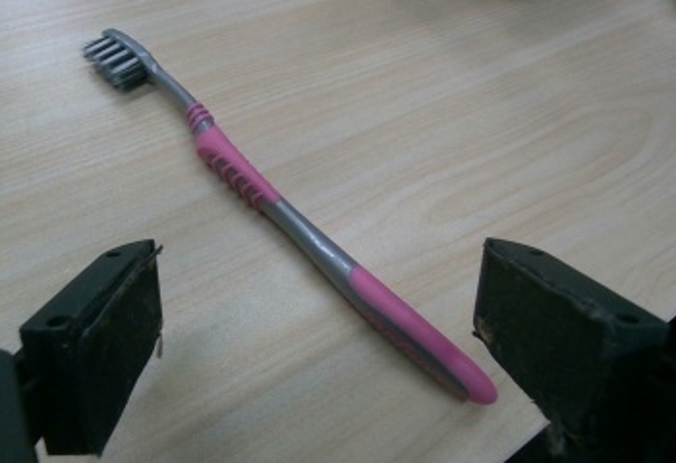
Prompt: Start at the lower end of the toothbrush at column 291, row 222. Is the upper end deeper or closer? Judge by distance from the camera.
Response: deeper

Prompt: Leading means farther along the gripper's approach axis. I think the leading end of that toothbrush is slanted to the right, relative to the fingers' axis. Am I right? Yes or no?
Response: no

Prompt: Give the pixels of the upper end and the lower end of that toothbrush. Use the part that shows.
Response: column 103, row 28 and column 479, row 414

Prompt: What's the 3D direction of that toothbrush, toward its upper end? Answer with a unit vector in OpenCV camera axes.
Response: [-0.69, -0.69, 0.22]

